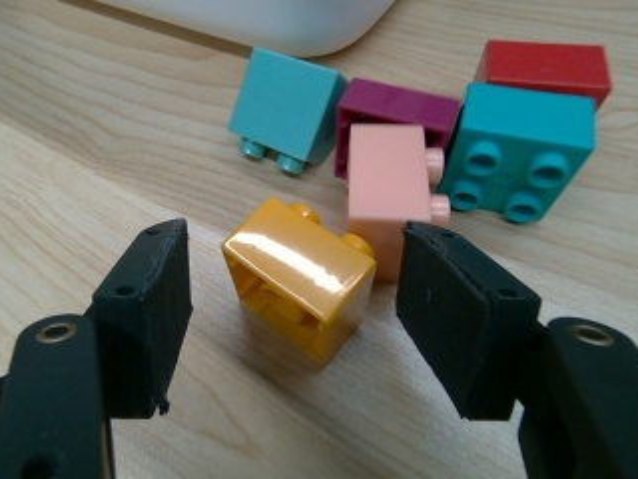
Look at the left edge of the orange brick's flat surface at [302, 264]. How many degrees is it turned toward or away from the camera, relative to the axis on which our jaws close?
6 deg away.
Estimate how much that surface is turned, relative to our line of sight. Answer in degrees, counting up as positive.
29
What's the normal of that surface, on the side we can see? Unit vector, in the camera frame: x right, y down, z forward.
(0.02, -0.53, -0.85)
